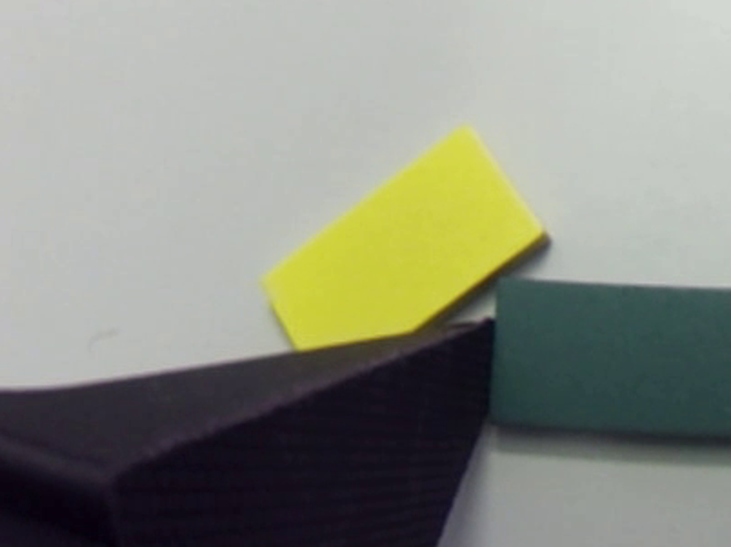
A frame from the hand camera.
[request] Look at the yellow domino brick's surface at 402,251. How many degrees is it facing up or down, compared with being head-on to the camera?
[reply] 10° up
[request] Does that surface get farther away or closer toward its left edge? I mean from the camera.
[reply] farther away
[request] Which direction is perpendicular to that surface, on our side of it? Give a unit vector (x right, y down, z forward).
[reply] [-0.36, -0.14, -0.92]
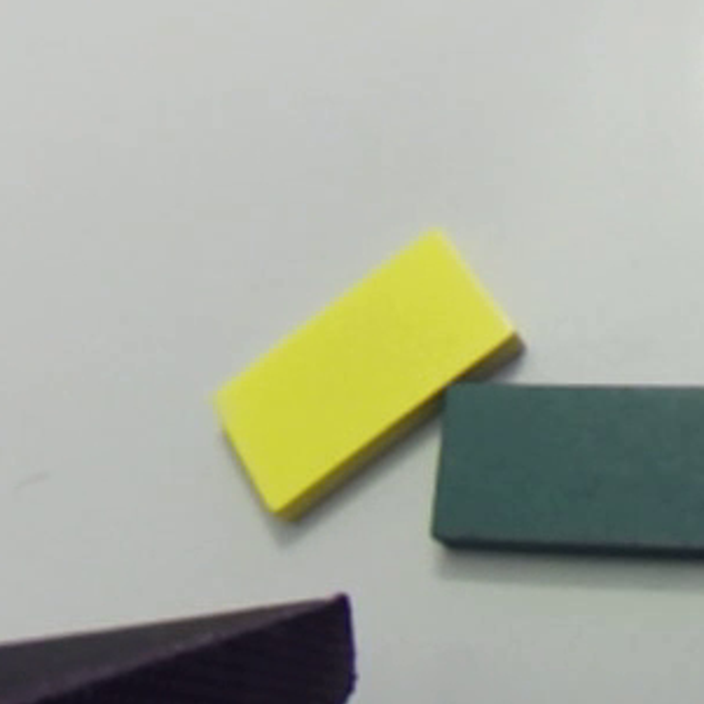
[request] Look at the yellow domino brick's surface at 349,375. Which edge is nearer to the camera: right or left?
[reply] right
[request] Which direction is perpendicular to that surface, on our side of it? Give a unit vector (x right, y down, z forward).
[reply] [-0.37, -0.34, -0.87]
